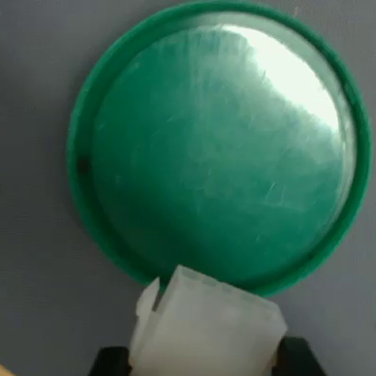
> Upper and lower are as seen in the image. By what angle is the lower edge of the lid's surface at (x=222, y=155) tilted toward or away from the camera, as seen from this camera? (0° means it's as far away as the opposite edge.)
10° away
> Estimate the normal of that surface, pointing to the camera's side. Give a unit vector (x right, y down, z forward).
[-0.04, 0.23, -0.97]
